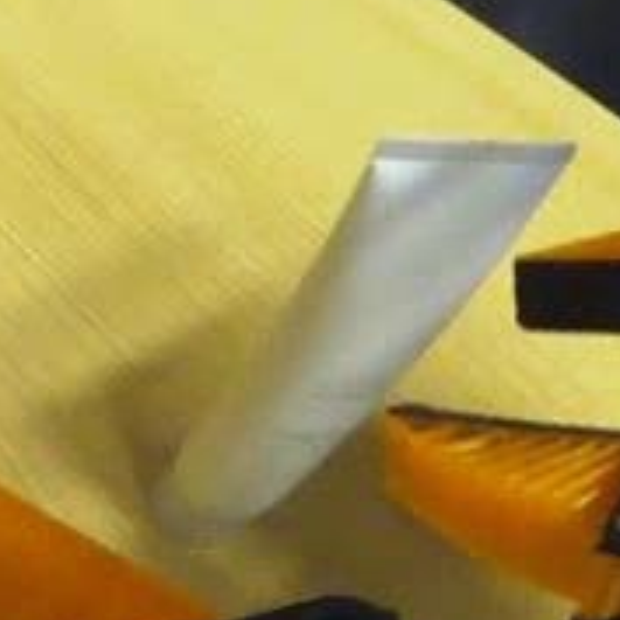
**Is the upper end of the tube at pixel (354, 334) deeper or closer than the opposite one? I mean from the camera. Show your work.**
Ends: upper (506, 114); lower (171, 534)
Axis, lower to upper (right, down, forward): [0.43, -0.64, -0.64]
Result: Closer

